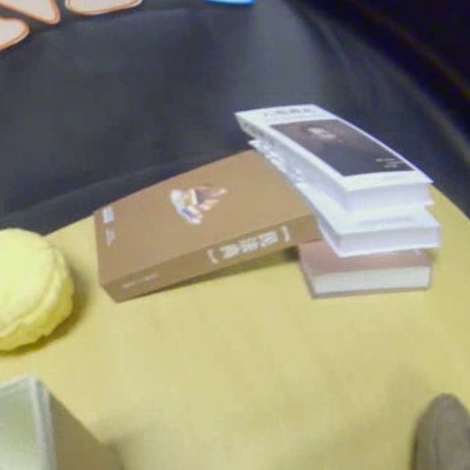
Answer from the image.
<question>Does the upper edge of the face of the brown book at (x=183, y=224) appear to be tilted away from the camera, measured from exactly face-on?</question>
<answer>Yes</answer>
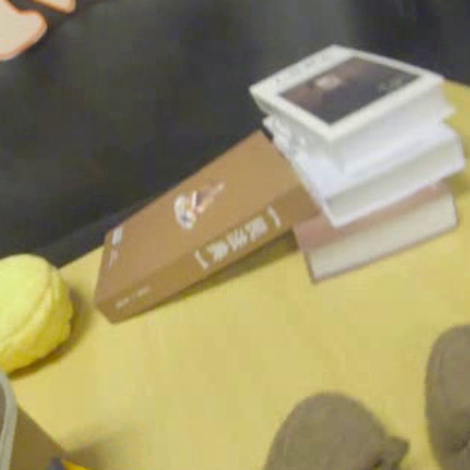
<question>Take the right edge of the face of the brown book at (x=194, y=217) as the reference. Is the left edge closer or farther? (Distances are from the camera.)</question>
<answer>Farther</answer>
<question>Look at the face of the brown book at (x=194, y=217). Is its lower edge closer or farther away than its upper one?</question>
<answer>Closer</answer>
